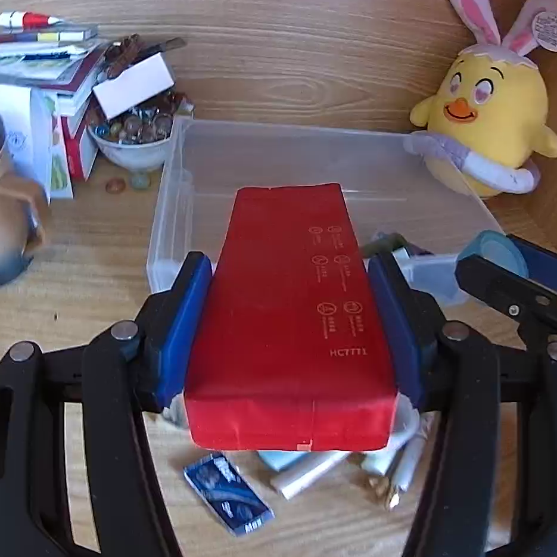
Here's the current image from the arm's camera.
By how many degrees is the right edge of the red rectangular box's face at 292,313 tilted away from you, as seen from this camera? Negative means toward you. -1
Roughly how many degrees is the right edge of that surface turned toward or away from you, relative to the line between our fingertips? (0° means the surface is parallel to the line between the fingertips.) Toward by 1°.
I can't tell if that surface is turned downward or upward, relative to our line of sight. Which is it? Up.
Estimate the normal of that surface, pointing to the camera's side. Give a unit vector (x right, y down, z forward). x=-0.03, y=-0.77, z=-0.63
